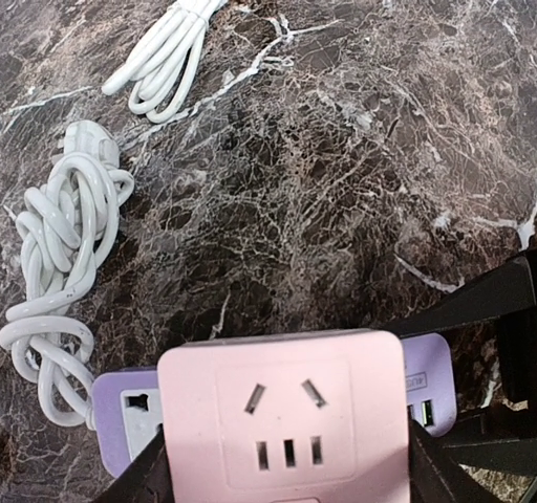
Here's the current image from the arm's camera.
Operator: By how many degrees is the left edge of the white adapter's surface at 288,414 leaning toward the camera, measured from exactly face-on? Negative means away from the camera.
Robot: 4
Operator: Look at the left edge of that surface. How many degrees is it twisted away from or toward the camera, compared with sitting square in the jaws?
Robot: Toward by 5 degrees.
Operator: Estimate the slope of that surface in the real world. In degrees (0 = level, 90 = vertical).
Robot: 2 degrees.
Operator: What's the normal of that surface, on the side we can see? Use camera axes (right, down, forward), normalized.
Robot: x=0.01, y=-0.20, z=-0.98
